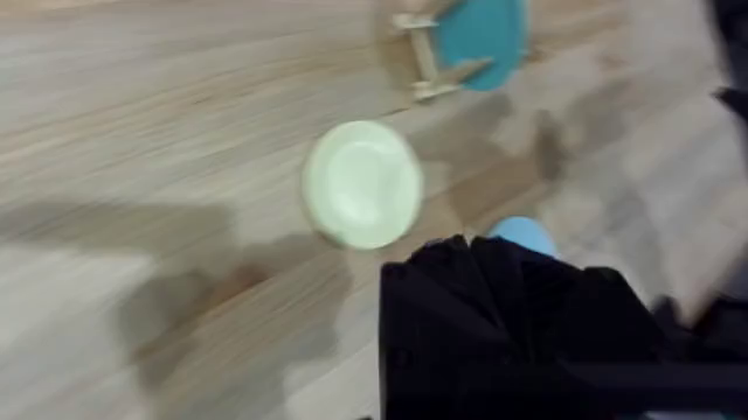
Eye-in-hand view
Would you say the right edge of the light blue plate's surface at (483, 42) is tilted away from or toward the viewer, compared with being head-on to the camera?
Toward
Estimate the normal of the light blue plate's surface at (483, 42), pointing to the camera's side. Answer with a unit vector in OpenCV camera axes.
[-0.86, 0.29, -0.42]
